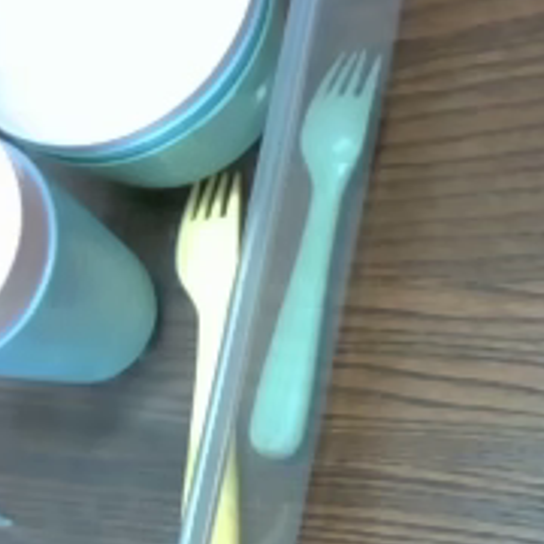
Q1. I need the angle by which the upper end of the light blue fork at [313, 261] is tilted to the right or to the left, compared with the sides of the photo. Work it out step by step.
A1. Ends: upper [354, 48]; lower [275, 458]
Result: to the right by 11 deg

